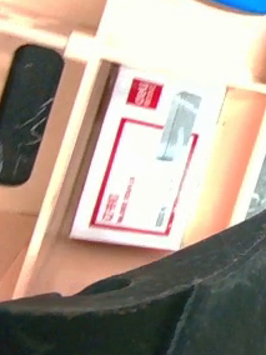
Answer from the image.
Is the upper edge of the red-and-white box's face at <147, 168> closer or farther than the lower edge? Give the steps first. Normal (right, down, forward): x=-0.02, y=0.27, z=-0.96
Result: Closer
